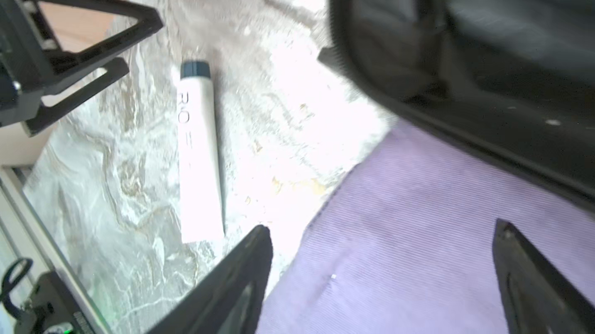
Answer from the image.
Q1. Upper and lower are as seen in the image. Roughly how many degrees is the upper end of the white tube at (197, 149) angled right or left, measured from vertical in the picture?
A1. left by 3°

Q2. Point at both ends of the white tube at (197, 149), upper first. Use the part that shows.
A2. (193, 61) and (202, 244)

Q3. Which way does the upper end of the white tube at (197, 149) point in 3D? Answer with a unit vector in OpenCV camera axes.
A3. [-0.13, -0.98, -0.13]

